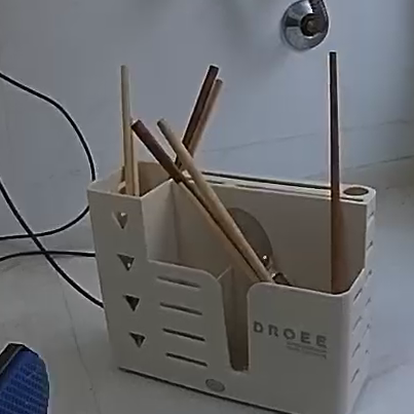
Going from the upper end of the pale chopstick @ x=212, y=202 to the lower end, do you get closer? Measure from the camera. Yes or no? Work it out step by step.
Ends: lower x=268, y=283; upper x=159, y=120
Axis, upper to lower (right, down, forward): (0.55, 0.81, 0.20)
Result: No
